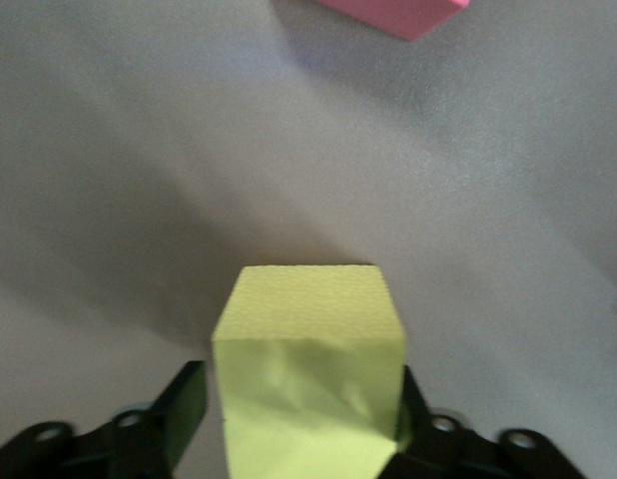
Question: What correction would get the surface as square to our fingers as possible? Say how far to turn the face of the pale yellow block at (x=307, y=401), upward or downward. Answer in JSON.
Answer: {"turn": "up", "degrees": 15}

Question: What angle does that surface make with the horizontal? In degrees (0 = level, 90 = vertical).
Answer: 2°

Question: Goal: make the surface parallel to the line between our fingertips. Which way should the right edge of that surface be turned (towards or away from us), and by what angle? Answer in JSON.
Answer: {"turn": "towards", "degrees": 3}

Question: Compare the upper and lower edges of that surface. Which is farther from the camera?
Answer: Lower

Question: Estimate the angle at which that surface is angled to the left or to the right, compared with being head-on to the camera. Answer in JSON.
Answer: {"direction": "right", "degrees": 2}

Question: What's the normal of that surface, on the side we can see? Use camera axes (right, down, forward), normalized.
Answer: (0.02, 0.33, -0.94)

